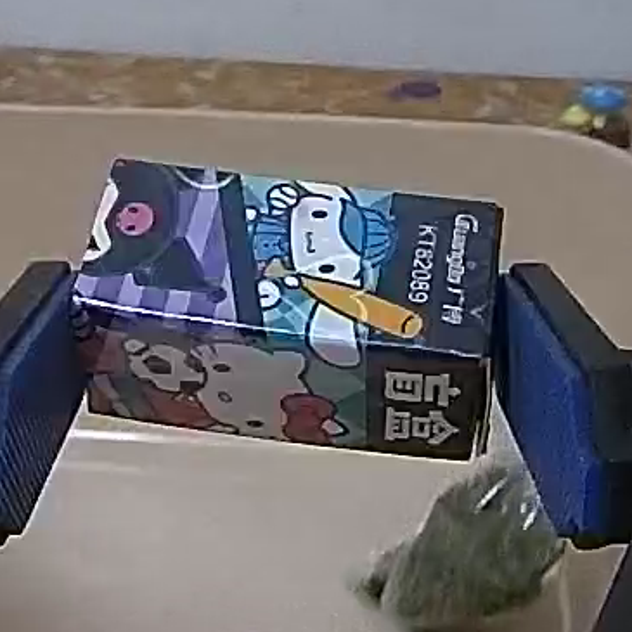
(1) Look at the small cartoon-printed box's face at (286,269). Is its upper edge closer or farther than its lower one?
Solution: Farther.
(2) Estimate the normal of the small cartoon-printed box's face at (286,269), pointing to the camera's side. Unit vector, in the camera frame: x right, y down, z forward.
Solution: x=0.00, y=-0.56, z=-0.83
